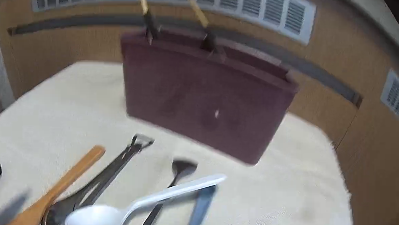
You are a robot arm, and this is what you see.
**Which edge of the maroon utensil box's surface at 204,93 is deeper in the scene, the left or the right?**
Left.

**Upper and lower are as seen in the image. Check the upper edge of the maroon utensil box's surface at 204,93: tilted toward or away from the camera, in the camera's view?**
Toward.

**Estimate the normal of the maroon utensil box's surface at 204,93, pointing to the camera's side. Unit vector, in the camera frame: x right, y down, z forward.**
(-0.31, 0.48, -0.82)

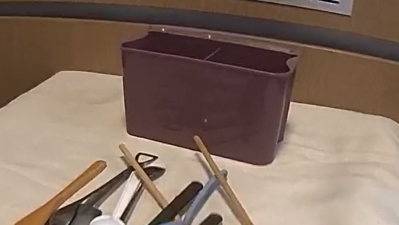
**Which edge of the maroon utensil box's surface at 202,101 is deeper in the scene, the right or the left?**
Left.

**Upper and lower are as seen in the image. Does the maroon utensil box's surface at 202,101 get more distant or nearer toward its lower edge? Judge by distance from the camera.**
More distant.

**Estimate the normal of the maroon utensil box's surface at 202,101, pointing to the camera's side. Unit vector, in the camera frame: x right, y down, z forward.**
(-0.39, 0.42, -0.82)

